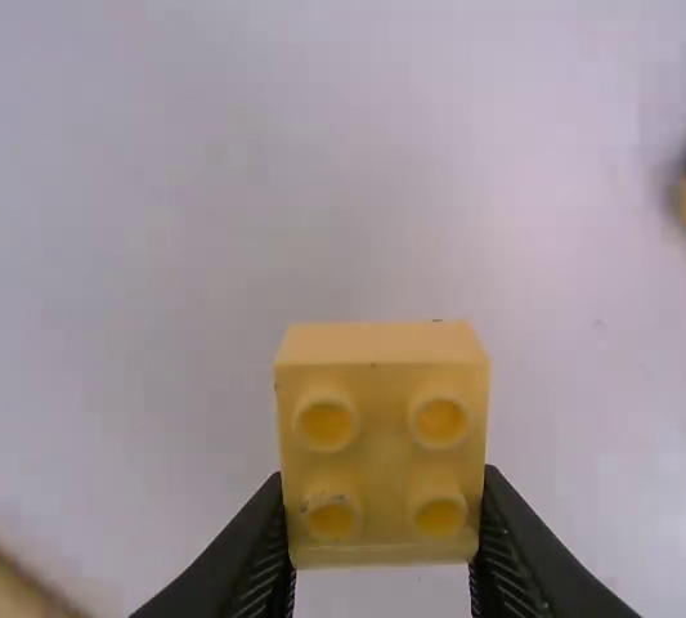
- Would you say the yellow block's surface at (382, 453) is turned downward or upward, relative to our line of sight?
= Downward.
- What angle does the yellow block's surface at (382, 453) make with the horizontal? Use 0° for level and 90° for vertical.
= 8 degrees.
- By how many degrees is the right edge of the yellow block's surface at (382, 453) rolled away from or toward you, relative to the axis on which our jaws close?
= 3 degrees away from me.
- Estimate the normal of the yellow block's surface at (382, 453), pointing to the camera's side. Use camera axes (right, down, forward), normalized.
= (-0.03, 0.20, -0.98)
